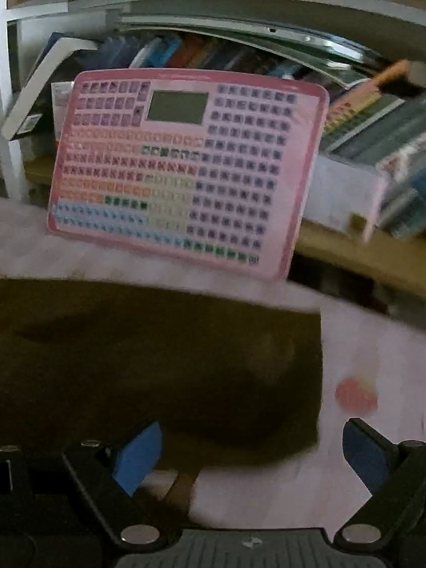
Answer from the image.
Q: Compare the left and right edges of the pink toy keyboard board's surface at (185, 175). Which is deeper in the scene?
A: left
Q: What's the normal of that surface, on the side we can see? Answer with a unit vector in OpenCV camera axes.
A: x=-0.31, y=0.16, z=-0.94
